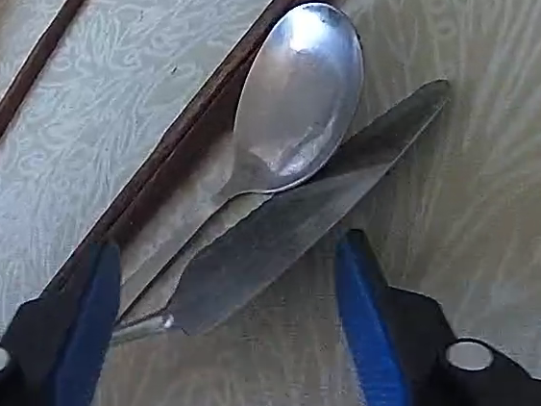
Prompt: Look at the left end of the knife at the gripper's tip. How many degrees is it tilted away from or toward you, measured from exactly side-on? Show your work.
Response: Ends: left (125,359); right (448,81)
Axis, right to left (right, down, forward): (-0.75, 0.65, 0.11)
Result: 7° away

